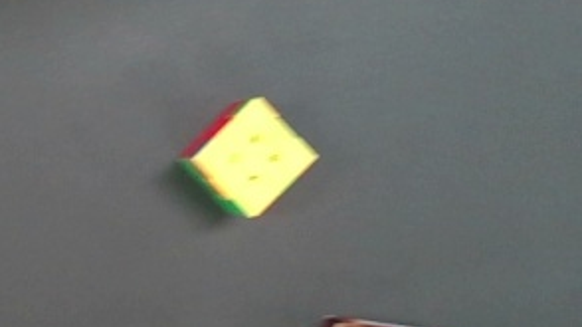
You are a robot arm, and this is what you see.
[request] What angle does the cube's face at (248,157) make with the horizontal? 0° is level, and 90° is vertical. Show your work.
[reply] Normal (right, down, forward): [0.31, 0.00, -0.95]
Up: [0.34, 0.03, -0.94]
Result: 3°
